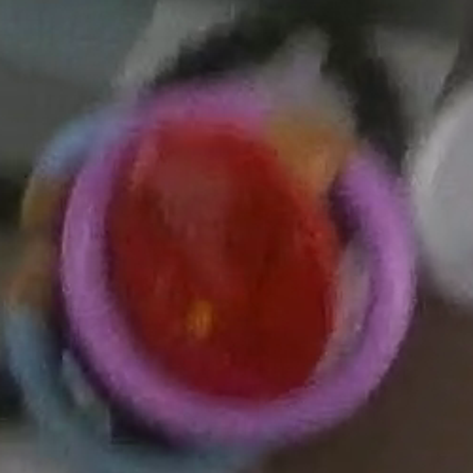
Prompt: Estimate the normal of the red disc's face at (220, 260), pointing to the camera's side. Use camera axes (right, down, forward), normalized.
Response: x=-0.60, y=0.10, z=-0.79

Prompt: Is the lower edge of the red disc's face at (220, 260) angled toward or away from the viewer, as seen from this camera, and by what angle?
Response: 9 degrees away

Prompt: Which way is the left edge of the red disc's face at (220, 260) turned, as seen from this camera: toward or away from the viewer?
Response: away

